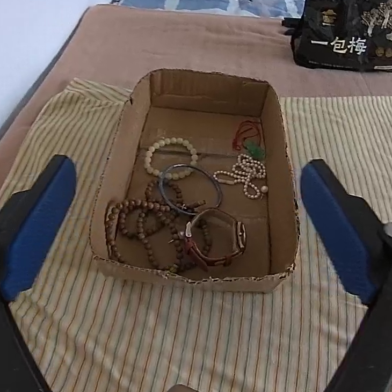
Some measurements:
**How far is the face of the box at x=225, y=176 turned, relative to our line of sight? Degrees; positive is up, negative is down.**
37

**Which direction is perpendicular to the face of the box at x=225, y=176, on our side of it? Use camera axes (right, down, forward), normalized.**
(0.09, -0.54, -0.84)

